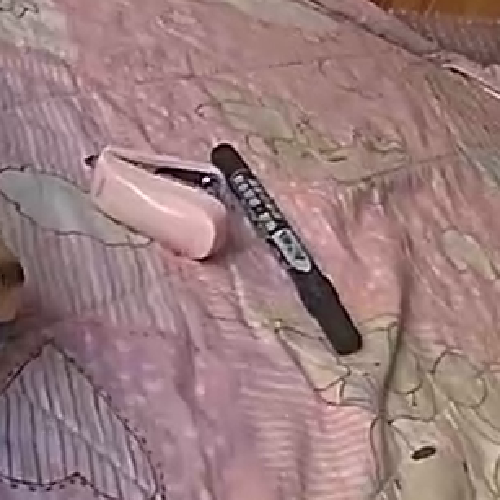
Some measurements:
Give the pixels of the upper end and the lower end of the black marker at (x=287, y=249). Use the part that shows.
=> (x=213, y=147) and (x=357, y=354)
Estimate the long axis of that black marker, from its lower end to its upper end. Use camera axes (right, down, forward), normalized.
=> [-0.42, -0.63, 0.65]
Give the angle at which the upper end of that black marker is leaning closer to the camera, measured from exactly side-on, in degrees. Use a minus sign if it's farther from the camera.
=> -40
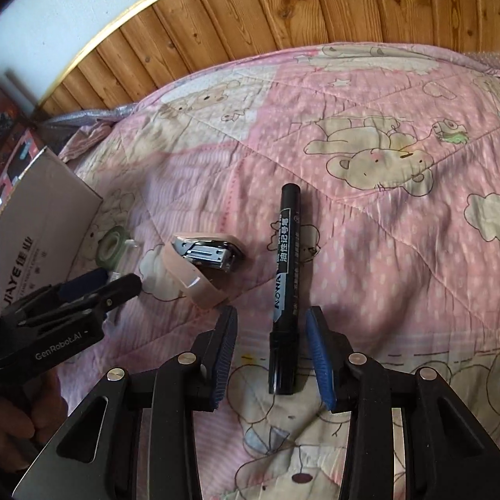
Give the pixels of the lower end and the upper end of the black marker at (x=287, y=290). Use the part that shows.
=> (x=282, y=395) and (x=289, y=183)
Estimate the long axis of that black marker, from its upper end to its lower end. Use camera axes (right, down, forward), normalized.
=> [-0.10, 0.89, -0.45]
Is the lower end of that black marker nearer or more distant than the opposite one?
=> nearer
